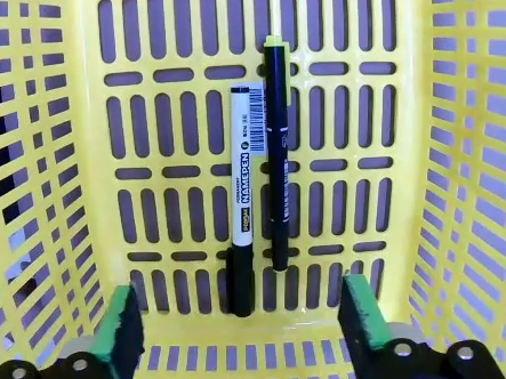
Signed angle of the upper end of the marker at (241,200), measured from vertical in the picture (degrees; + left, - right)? 0
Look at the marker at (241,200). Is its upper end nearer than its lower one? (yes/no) Yes.
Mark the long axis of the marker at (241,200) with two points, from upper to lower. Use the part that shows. (240,86) and (241,315)
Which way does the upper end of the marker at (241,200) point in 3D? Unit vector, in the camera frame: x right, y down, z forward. [0.00, -0.96, -0.29]
